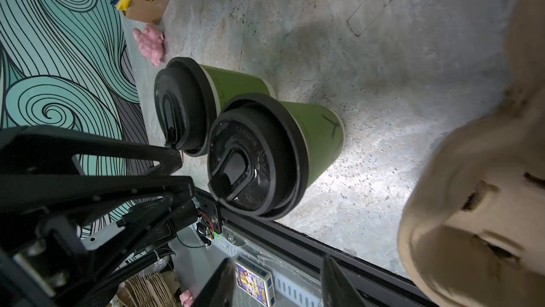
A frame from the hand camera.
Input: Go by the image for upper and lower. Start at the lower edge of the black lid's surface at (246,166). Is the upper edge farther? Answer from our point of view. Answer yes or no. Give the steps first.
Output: Normal (right, down, forward): x=-0.61, y=0.20, z=-0.76
Result: No
